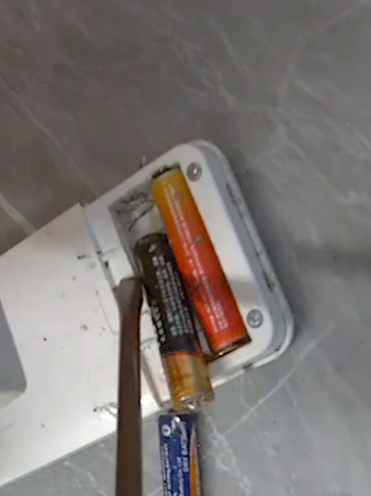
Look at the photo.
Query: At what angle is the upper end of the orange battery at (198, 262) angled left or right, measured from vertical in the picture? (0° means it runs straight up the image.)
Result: 21° left.
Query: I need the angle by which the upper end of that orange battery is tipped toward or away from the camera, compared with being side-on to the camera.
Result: 14° away.
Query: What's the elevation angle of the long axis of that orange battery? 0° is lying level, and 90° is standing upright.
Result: 0°.
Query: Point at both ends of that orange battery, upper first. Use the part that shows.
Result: (164, 172) and (232, 351)
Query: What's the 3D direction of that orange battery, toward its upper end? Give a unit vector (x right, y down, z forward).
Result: (-0.37, -0.89, 0.25)
